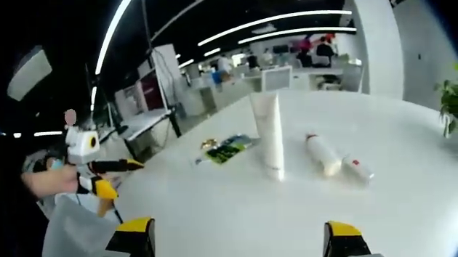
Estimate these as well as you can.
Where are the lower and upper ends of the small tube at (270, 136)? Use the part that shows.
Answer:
(276, 181) and (263, 91)
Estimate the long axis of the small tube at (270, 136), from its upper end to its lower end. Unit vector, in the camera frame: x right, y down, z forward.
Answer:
(0.25, 0.91, 0.34)
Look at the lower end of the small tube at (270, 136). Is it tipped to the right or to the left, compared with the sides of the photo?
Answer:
right
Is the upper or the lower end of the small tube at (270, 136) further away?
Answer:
lower
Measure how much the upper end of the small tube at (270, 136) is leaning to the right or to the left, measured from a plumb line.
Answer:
1° right
